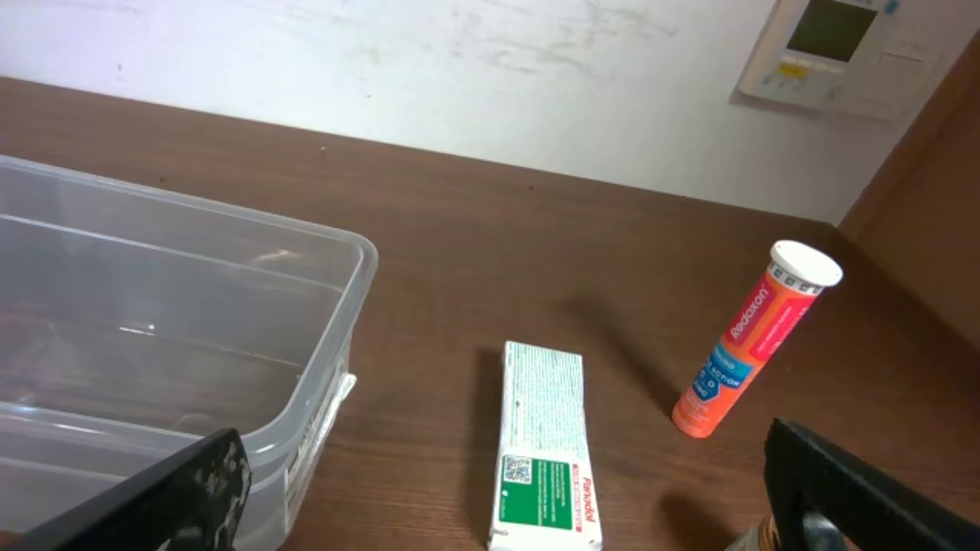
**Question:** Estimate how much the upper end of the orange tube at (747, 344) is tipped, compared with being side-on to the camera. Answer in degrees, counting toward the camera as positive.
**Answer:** 37

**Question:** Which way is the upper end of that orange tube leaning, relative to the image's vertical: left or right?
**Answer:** right

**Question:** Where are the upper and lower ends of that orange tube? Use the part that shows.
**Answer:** (814, 250) and (684, 432)

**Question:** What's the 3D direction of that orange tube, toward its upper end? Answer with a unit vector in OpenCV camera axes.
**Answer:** [0.15, -0.76, -0.63]

